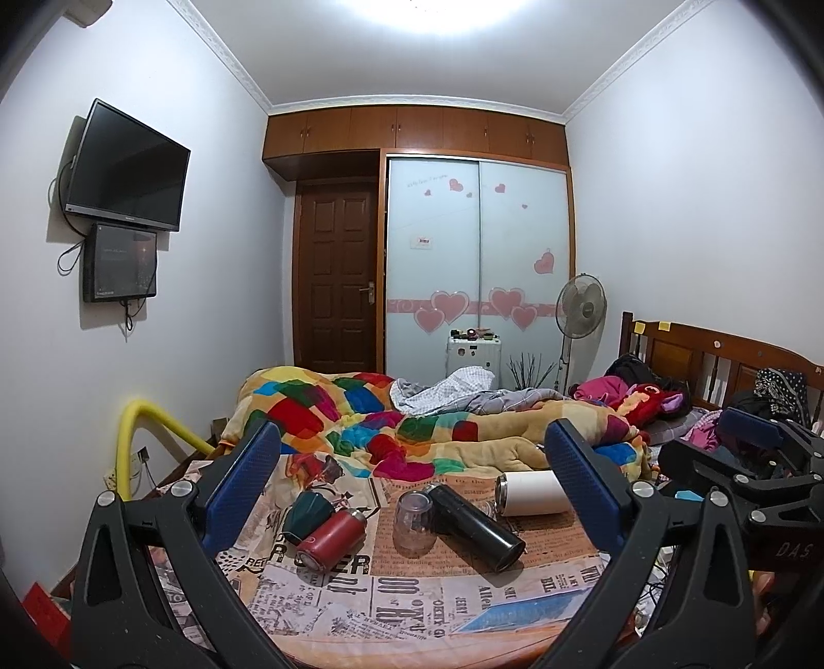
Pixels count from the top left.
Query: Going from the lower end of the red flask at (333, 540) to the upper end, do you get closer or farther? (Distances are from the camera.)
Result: Farther.
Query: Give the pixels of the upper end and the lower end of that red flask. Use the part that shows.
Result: (360, 512) and (306, 567)
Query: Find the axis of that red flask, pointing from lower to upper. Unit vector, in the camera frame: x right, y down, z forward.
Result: (0.45, -0.22, 0.87)
